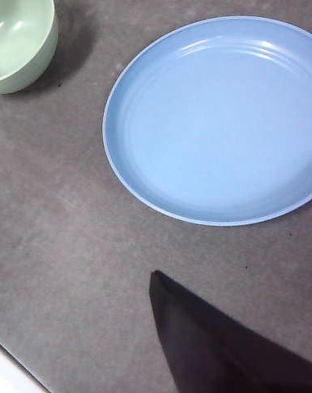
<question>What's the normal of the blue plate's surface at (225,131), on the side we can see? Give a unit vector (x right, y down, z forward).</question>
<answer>[-0.10, -0.32, -0.94]</answer>
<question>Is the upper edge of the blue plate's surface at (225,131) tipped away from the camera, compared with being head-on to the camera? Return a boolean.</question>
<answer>True</answer>
